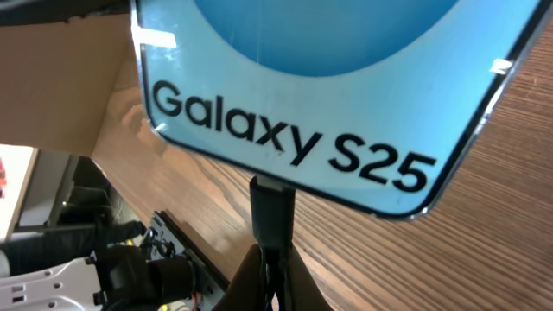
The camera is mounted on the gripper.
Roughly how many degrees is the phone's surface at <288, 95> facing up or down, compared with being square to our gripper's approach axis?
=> down by 2°
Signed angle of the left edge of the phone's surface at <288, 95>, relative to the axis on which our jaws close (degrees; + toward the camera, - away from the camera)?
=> -18
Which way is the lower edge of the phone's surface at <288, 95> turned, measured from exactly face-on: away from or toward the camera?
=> away from the camera
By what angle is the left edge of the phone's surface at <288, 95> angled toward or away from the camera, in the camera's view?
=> away from the camera by 17°
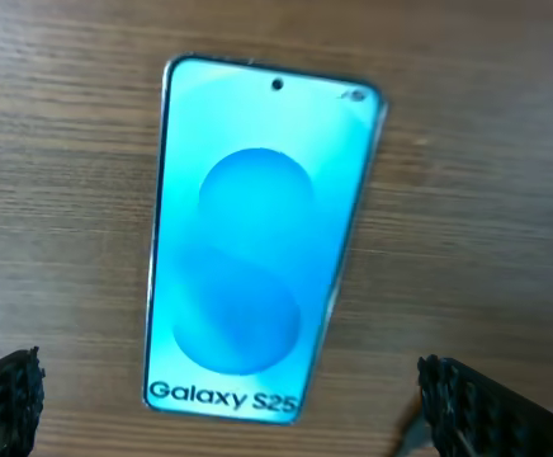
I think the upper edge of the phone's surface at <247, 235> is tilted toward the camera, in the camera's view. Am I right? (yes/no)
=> yes
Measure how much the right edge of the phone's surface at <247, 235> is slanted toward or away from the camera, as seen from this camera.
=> away from the camera by 2°
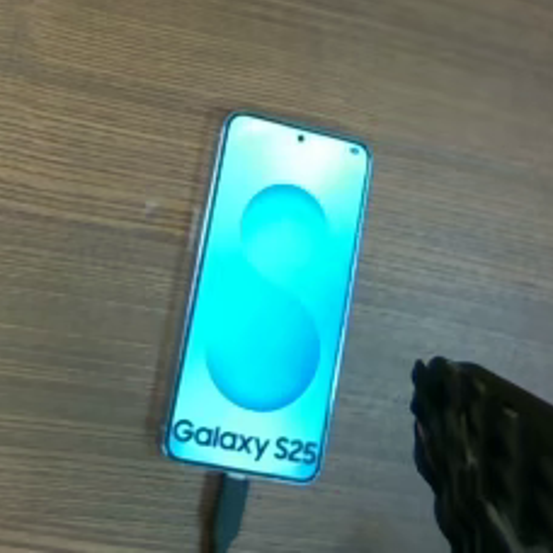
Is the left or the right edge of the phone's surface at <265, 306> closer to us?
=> the left edge
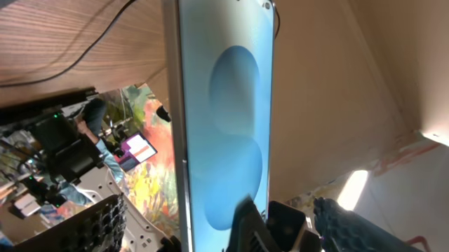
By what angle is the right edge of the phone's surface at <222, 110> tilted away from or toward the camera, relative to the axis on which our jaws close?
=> away from the camera by 48°
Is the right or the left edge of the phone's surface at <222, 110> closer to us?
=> the left edge
